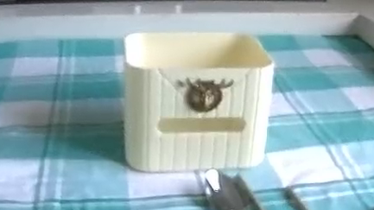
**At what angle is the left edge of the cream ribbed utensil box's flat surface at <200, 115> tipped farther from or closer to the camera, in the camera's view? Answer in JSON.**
{"direction": "closer", "degrees": 10}

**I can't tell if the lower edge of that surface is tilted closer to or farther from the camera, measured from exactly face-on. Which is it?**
farther

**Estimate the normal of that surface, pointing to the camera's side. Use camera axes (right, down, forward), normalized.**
x=0.13, y=0.43, z=-0.89

